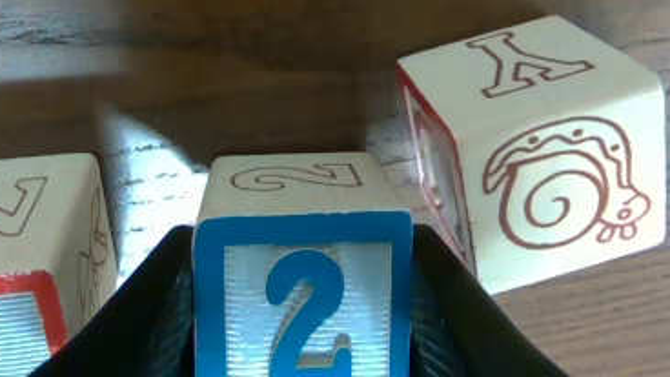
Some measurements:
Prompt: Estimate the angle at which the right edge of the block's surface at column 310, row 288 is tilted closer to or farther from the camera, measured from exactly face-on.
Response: farther by 6°

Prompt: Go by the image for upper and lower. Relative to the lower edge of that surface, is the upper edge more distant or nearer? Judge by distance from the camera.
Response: nearer

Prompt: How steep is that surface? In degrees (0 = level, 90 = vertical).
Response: 16°

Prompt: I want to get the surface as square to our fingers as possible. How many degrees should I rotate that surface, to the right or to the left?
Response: turn it left by 4°

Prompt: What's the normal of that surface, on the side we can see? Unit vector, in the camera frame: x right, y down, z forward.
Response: x=0.13, y=0.32, z=-0.94

